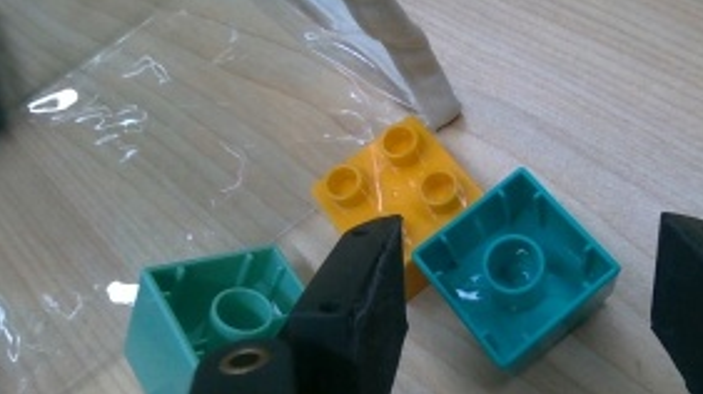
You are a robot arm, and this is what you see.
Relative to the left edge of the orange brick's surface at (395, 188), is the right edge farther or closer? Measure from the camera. closer
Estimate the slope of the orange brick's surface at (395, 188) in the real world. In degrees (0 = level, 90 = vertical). 3°
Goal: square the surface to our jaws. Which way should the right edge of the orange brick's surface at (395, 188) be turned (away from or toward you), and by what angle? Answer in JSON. {"turn": "away", "degrees": 7}
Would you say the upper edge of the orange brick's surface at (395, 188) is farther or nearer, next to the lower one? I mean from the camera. farther
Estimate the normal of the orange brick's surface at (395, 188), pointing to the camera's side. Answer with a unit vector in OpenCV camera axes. [-0.33, -0.37, -0.87]
